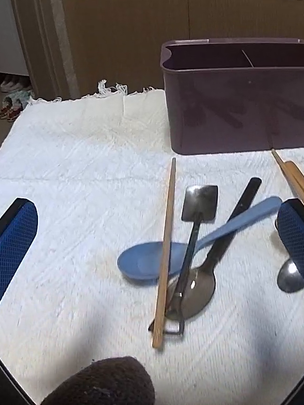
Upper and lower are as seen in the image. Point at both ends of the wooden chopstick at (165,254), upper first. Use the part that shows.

(174,157) and (156,348)

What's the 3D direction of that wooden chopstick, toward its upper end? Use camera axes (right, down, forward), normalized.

[0.11, -0.68, 0.72]

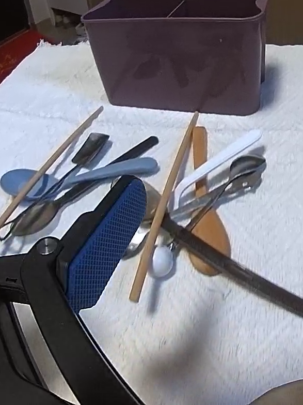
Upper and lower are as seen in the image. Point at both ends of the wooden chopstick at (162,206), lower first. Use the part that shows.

(132,301) and (197,111)

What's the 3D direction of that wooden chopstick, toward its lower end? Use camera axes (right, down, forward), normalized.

[-0.30, 0.73, -0.62]

